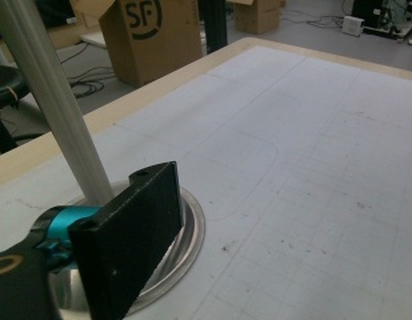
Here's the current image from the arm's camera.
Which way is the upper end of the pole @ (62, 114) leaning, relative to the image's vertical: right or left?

Left.

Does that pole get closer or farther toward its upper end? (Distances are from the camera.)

Closer.

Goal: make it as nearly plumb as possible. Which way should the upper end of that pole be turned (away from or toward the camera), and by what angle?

Turn it toward the camera by 1°.

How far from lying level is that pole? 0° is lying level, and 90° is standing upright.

89°.

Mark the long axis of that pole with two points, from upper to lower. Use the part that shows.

(8, 0) and (104, 203)

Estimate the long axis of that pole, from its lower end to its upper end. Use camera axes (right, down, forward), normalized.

[-0.09, -0.78, -0.62]

